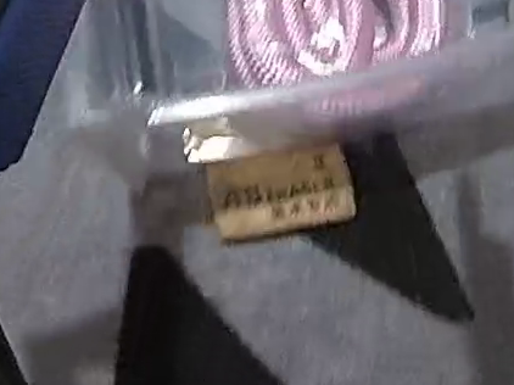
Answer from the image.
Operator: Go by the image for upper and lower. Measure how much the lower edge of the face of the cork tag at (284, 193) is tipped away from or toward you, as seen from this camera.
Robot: 6° toward
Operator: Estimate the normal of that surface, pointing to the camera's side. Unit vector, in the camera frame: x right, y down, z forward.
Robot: x=-0.02, y=-0.11, z=-0.99
